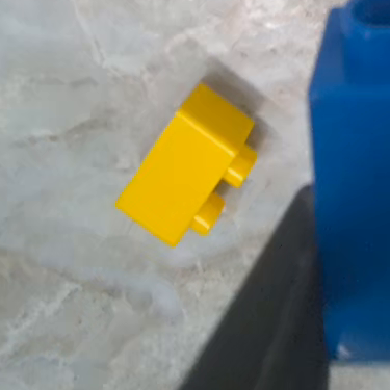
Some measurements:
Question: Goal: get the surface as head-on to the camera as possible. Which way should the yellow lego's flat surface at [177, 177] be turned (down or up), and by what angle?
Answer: turn it 31 degrees up

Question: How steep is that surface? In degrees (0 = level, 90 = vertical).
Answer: 2 degrees

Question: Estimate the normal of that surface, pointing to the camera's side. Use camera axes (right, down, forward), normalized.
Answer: [-0.31, 0.51, -0.80]

